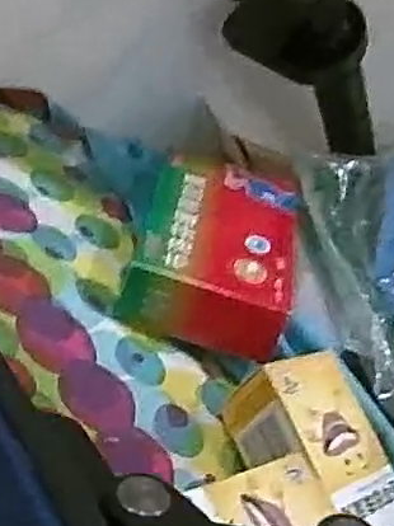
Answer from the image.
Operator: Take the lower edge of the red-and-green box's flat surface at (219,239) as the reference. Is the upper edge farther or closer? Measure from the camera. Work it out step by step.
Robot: Normal (right, down, forward): (0.28, -0.78, -0.56)
Result: farther
